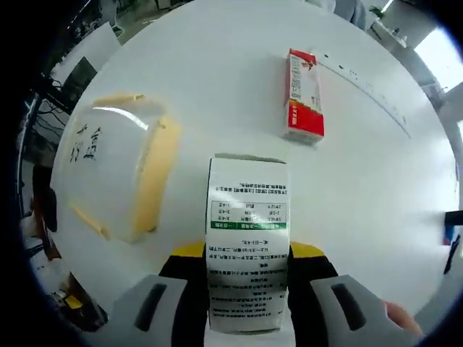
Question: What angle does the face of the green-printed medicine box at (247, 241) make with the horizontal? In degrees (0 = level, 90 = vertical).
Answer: 6°

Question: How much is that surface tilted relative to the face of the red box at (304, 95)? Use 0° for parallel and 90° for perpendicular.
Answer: 5°

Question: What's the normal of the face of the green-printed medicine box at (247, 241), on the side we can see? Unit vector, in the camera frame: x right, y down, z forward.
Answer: (0.02, -0.26, -0.97)

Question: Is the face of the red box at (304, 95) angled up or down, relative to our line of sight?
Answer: Up

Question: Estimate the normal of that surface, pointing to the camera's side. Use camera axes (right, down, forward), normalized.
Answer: (-0.02, -0.17, -0.98)

